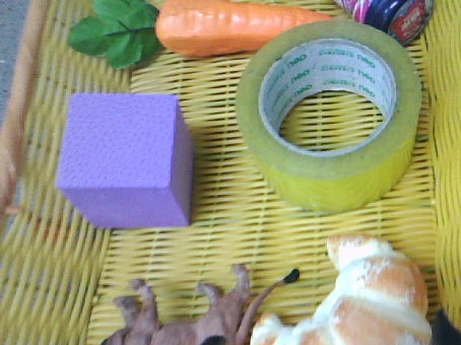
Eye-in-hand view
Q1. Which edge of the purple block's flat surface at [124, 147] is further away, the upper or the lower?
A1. Upper

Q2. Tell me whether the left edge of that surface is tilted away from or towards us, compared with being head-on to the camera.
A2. Away

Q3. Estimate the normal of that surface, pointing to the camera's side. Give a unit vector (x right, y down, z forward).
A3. [-0.10, -0.48, -0.87]

